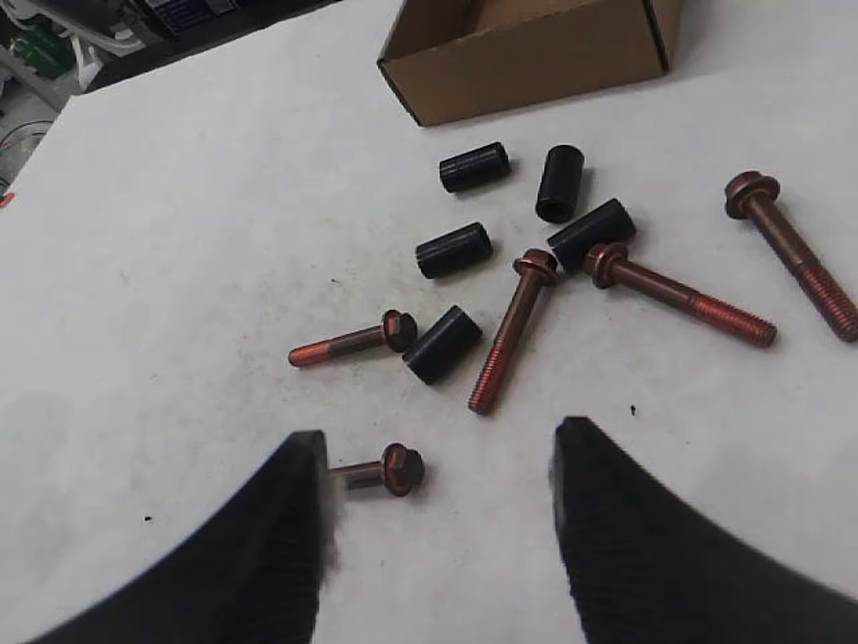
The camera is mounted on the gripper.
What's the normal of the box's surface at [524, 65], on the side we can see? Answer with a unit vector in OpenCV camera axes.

x=-0.25, y=0.84, z=-0.48

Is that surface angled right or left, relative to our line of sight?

left

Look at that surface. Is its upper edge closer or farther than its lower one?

closer

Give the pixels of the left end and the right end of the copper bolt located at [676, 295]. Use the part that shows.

[587, 255] and [774, 339]

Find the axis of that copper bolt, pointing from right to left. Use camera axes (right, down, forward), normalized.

x=-0.61, y=-0.42, z=0.68

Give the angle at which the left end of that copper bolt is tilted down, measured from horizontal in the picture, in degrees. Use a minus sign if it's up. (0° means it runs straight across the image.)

-24

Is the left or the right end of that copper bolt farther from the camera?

left

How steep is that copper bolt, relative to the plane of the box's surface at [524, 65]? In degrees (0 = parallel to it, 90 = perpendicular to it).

31°

